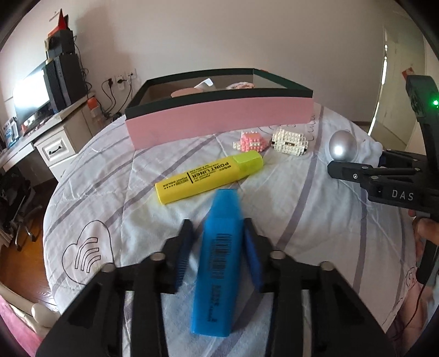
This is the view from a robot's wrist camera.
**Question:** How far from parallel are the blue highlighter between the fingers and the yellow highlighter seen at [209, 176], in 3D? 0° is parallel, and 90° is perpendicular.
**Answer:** 58°

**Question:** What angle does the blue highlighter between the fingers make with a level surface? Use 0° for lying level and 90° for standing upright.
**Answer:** 6°

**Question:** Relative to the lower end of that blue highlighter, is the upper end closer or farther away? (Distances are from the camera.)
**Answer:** Farther away

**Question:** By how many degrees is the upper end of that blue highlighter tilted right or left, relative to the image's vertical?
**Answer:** Right by 8°

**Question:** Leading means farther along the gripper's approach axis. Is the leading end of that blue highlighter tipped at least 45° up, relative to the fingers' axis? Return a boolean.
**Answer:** False

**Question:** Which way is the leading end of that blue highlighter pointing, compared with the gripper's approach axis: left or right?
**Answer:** Right

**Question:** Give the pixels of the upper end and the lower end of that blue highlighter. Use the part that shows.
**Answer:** [228, 188] and [208, 336]

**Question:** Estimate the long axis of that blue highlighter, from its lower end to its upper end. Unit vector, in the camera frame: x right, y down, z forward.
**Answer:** (0.12, -0.75, 0.65)

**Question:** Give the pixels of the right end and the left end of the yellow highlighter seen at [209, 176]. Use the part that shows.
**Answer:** [262, 157] and [156, 196]

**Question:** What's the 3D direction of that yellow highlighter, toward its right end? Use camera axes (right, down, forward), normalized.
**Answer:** (0.90, -0.34, 0.26)

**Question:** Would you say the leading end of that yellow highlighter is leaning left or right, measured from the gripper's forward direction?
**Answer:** Right

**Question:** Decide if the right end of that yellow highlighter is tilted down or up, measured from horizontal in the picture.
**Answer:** Up

